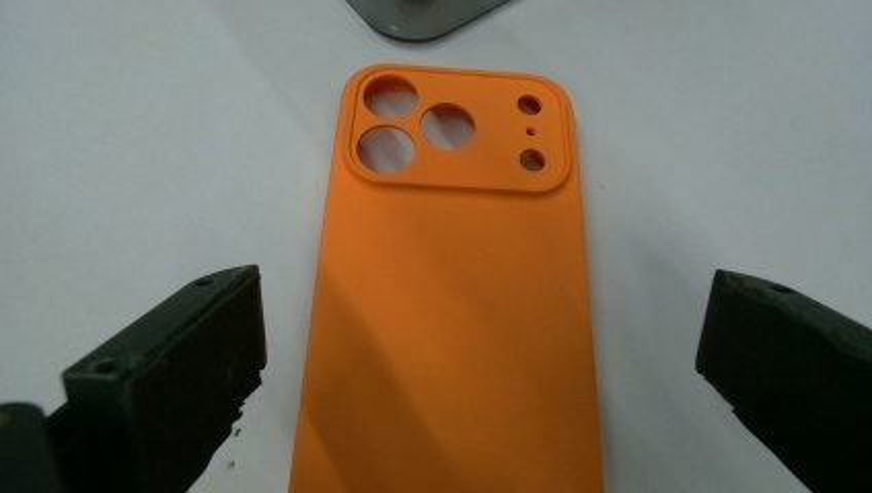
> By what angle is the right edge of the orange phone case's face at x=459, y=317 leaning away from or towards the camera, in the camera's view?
6° away from the camera
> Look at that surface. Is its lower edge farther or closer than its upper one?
Closer
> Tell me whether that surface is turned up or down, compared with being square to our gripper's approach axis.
Up
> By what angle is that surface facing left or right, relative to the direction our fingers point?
3° right
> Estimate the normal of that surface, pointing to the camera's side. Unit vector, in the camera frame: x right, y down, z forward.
(0.05, -0.31, -0.95)
